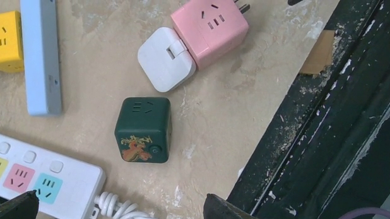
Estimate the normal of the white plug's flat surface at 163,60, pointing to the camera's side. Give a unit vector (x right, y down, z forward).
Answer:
x=-0.38, y=0.14, z=-0.91
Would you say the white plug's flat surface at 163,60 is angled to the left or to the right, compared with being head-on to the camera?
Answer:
Left.
